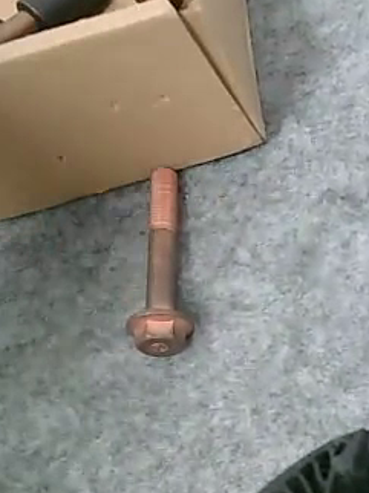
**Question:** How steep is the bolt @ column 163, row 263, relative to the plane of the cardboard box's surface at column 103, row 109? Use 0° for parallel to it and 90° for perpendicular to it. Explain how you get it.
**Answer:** Ends: upper column 166, row 168; lower column 160, row 356
Axis, lower to upper (right, down, forward): [0.03, -0.79, 0.61]
Other normal: [0.04, 0.85, -0.53]
Result: 82°.

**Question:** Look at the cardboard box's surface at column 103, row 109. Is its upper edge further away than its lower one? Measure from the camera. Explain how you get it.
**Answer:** Normal (right, down, forward): [0.04, 0.85, -0.53]
Result: No.

